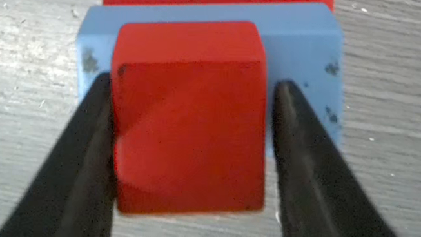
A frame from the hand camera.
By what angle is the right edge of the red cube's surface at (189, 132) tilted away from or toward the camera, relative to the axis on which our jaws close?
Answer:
1 deg away.
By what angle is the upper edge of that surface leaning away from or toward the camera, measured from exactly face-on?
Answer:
35 deg toward.
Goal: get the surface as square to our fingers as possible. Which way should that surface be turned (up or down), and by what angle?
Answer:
Turn it 23 deg down.
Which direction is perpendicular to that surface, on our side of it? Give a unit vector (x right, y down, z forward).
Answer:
x=0.04, y=0.56, z=-0.83
